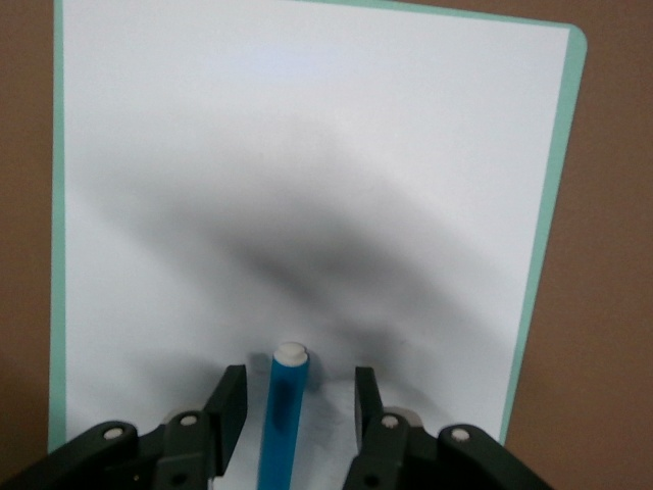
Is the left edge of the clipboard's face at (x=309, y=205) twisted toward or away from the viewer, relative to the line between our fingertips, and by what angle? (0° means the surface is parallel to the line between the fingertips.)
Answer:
away by 1°
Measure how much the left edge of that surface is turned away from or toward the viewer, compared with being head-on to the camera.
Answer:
away by 3°
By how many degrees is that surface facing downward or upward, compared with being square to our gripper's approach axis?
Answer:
down by 1°
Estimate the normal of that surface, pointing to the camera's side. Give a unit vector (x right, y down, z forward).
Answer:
x=-0.02, y=0.14, z=-0.99
